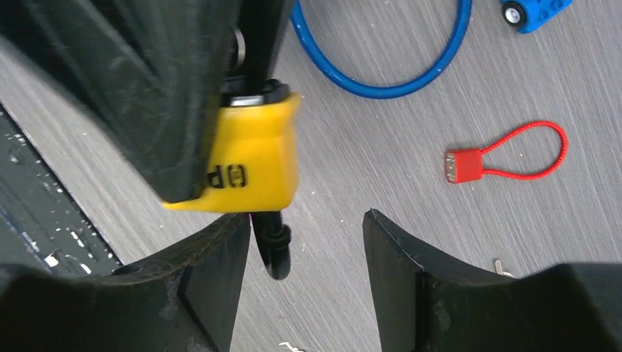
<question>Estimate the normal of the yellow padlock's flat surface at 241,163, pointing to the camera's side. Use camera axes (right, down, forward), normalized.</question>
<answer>x=0.00, y=0.44, z=-0.90</answer>
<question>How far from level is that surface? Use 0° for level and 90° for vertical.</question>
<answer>15°</answer>
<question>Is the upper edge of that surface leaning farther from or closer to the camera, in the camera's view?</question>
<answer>closer</answer>
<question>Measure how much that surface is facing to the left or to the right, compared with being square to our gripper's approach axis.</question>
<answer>0°</answer>
